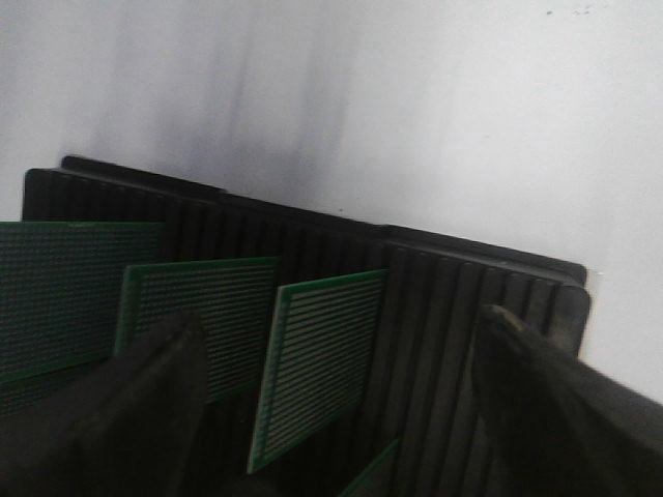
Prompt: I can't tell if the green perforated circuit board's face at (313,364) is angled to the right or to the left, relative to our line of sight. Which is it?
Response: right

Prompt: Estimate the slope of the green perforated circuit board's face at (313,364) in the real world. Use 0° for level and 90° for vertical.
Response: 70 degrees

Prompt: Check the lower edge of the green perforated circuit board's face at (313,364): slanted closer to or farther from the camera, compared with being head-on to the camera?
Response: farther

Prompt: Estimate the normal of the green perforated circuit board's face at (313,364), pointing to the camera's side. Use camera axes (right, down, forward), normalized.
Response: (0.84, 0.23, -0.49)

